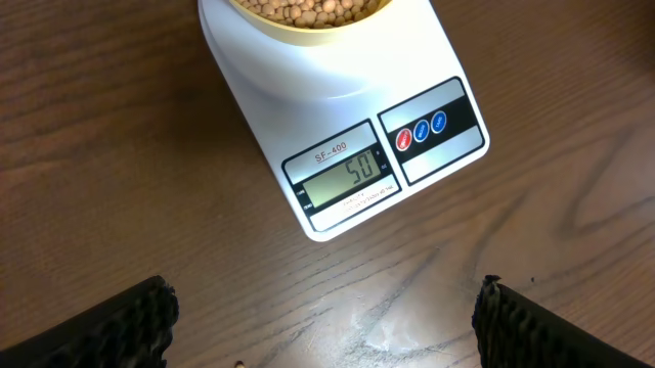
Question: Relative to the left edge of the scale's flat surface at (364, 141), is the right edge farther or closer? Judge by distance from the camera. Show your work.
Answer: Normal (right, down, forward): x=0.17, y=0.05, z=-0.98
Result: Farther.

